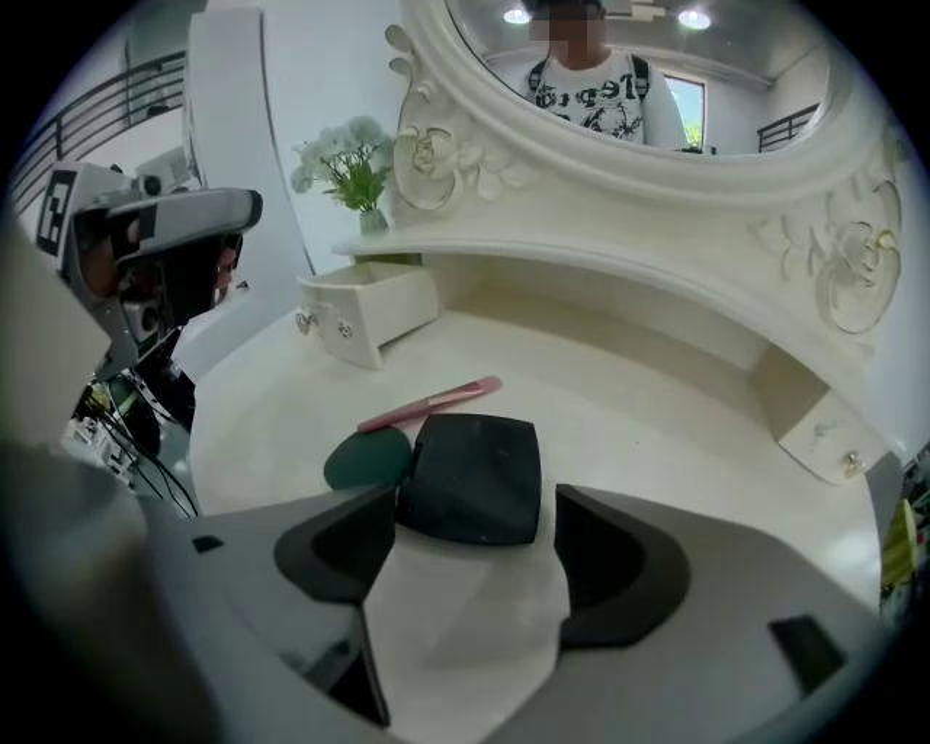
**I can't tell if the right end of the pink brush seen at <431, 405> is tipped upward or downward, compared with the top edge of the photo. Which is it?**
Up

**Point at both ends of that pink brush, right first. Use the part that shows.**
<500, 380> and <358, 430>

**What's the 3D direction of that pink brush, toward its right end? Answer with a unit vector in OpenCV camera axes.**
x=0.92, y=-0.31, z=0.24

